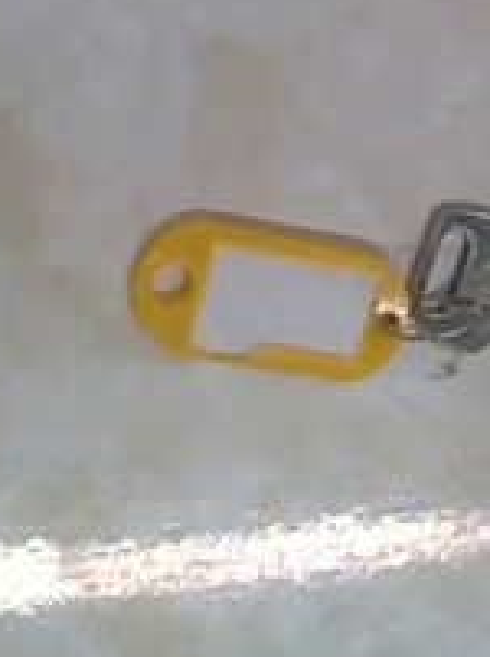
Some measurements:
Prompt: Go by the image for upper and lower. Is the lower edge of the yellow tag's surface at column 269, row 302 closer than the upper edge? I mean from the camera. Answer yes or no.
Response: No.

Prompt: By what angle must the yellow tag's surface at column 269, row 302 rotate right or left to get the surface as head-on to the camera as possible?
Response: Turn it 22 deg left.

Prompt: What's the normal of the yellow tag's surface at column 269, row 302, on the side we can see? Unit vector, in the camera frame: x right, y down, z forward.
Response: x=0.34, y=0.27, z=-0.90

